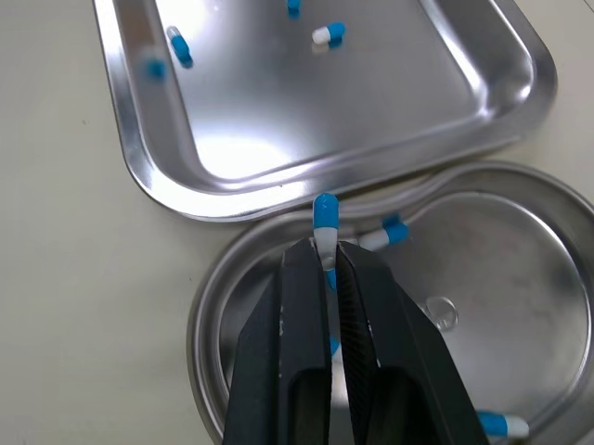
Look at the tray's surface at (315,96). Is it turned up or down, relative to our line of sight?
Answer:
up
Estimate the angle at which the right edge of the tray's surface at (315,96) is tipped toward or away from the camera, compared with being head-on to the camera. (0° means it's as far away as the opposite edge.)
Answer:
away by 4°
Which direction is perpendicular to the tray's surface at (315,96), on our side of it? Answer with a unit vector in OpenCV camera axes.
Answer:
[0.02, -0.34, -0.94]
